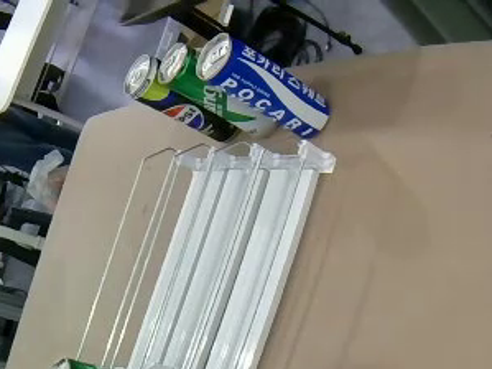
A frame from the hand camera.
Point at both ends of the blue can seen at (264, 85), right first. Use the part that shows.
(325, 125) and (202, 49)
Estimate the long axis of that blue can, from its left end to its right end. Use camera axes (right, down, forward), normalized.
(0.75, 0.38, 0.54)
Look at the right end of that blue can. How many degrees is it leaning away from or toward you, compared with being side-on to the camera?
Away from me by 30 deg.
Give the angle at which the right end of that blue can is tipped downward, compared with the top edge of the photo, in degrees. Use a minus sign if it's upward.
32
